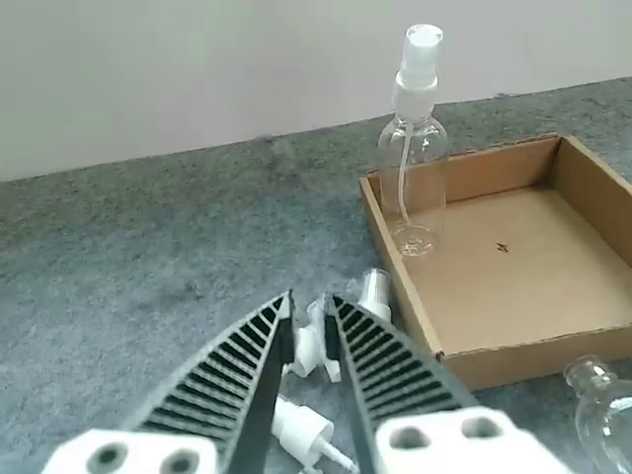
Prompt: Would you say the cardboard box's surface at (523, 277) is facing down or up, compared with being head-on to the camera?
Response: up

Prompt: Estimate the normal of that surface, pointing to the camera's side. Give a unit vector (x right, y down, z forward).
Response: x=-0.13, y=-0.73, z=-0.68

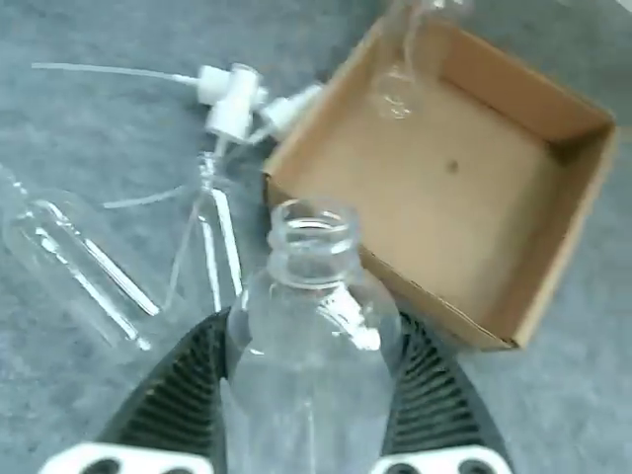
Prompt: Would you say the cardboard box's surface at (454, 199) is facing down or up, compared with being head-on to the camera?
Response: up

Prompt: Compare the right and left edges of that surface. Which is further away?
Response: right

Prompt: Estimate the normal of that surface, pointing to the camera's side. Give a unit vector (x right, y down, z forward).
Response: x=0.08, y=-0.32, z=-0.94

